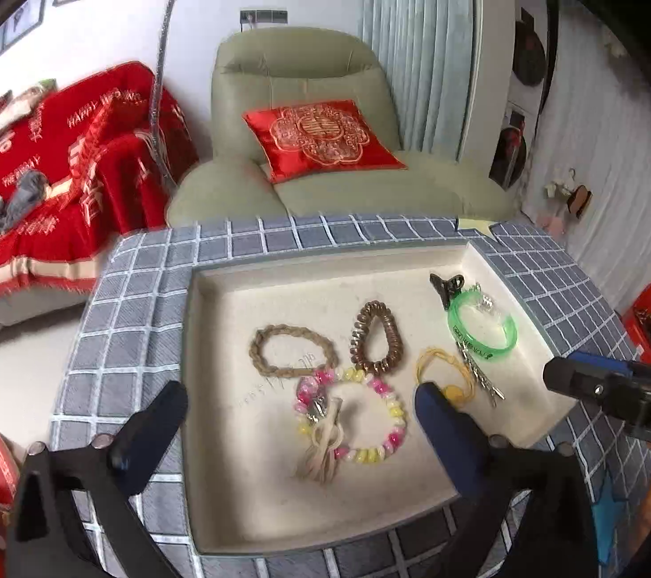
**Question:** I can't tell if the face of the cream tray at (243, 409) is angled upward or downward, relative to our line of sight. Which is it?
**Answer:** up

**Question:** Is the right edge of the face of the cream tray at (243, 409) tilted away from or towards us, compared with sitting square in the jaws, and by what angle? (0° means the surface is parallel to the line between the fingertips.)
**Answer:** 0°

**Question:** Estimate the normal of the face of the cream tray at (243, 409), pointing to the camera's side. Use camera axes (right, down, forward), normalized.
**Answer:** [0.08, -0.71, -0.69]

